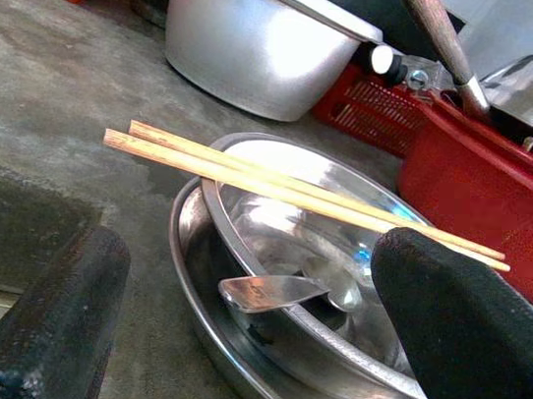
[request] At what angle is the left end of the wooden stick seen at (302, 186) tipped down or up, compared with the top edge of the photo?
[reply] Up by 19°.
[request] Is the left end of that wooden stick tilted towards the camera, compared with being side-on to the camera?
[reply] Yes.
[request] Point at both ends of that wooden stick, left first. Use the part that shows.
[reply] (129, 126) and (504, 257)
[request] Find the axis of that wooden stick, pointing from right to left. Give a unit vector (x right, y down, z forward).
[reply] x=-0.88, y=-0.29, z=-0.37
